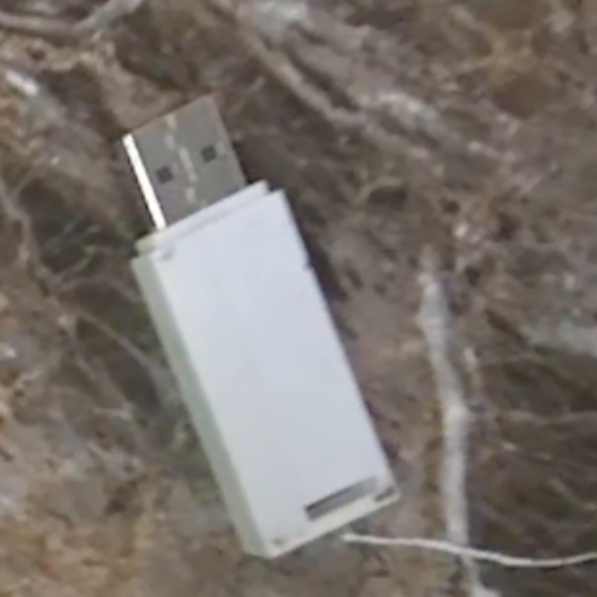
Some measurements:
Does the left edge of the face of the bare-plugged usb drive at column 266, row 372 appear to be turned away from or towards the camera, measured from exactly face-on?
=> Towards the camera
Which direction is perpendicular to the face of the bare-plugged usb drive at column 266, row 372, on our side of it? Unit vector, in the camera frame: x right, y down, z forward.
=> x=0.41, y=-0.10, z=-0.91
